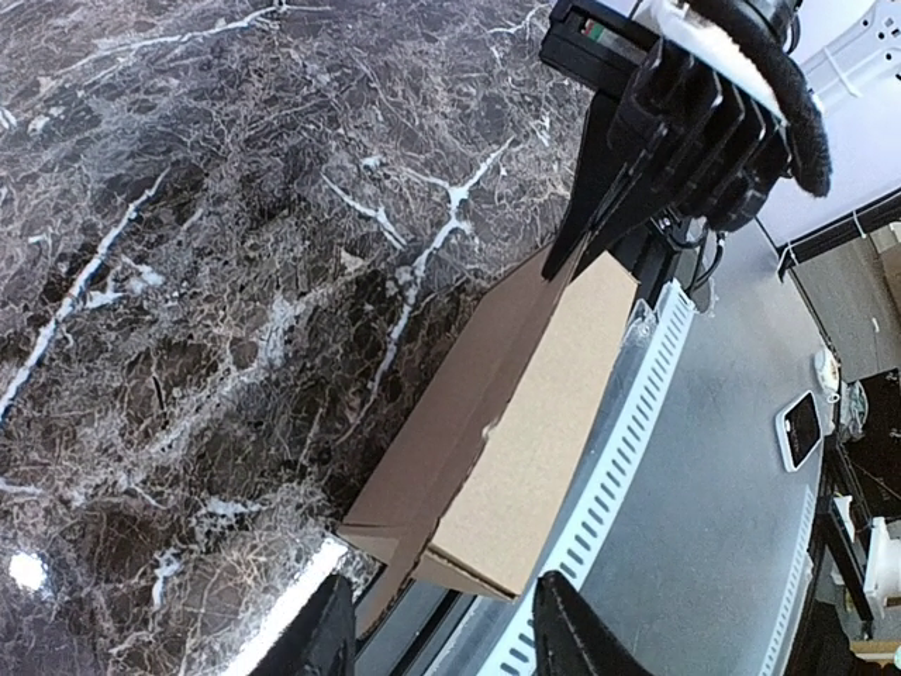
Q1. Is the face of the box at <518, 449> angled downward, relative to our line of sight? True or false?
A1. false

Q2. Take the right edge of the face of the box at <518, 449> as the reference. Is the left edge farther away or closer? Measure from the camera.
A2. closer

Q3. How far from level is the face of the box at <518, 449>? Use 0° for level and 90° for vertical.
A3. 2°

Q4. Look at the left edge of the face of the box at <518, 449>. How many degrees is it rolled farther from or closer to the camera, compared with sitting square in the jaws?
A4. closer to the camera by 27°

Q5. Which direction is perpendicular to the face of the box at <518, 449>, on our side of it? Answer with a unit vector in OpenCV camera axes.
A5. x=0.46, y=-0.32, z=-0.83

